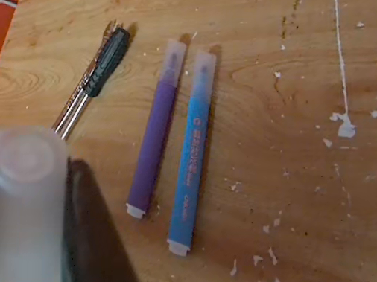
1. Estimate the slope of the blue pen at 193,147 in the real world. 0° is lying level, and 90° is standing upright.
0 degrees.
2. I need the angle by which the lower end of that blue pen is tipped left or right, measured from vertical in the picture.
Left by 8 degrees.
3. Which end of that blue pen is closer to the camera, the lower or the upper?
Lower.
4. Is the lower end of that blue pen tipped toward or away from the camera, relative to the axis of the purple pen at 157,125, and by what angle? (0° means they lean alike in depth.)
Toward by 4 degrees.
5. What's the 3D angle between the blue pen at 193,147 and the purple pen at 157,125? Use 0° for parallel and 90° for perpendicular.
5 degrees.
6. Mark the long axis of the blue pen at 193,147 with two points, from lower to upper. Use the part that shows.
178,255 and 207,52
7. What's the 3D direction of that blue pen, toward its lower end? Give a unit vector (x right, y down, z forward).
[-0.21, 0.96, -0.20]
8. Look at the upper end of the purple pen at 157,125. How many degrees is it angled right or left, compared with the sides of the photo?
Right by 13 degrees.
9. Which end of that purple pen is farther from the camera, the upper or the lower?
Upper.
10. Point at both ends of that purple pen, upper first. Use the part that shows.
177,41 and 135,217
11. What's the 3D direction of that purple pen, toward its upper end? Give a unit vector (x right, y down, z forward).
[0.28, -0.95, 0.14]
